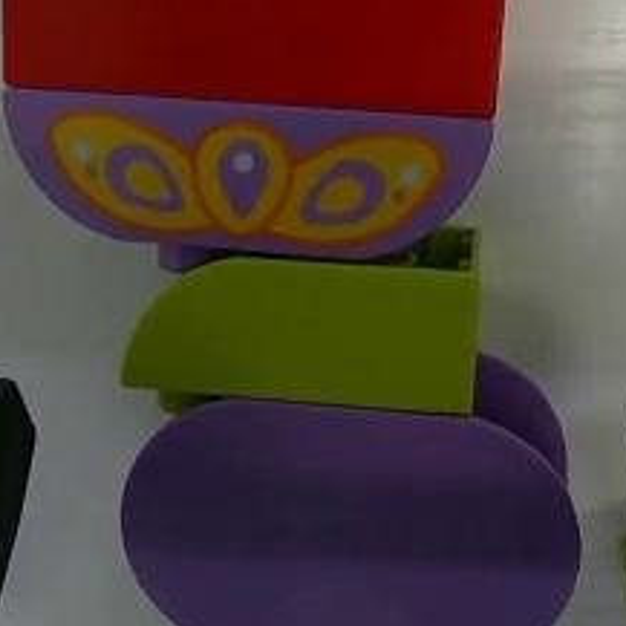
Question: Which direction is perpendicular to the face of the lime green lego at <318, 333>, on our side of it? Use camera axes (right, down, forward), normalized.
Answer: (-0.16, 0.23, -0.96)

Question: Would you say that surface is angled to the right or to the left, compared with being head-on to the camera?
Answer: To the left

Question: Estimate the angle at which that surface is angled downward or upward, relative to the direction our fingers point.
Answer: Upward by 39°

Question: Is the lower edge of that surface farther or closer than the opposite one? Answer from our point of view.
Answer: Farther

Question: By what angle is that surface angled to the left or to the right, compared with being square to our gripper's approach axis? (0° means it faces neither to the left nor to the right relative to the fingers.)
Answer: To the left by 8°

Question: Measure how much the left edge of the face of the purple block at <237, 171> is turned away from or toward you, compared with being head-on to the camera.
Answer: Away from me by 13°

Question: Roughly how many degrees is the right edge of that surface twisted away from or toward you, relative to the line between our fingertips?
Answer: Toward me by 6°

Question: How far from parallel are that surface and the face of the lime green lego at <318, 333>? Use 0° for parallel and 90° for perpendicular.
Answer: 5°

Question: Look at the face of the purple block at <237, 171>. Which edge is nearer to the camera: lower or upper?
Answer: The upper edge

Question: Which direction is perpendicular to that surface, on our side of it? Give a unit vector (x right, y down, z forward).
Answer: (-0.15, 0.32, -0.94)

